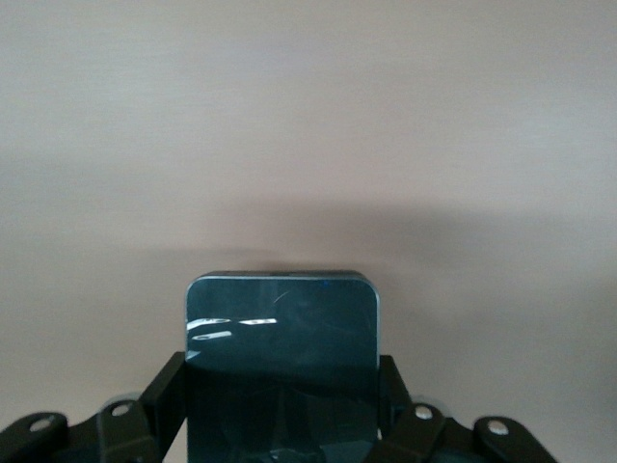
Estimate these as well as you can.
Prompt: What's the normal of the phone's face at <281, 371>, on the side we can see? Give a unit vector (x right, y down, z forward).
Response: (-0.01, 0.02, -1.00)

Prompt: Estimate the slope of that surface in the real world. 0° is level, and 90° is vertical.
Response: 9°

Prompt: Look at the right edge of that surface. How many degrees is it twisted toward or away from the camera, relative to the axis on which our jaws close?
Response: 1° toward

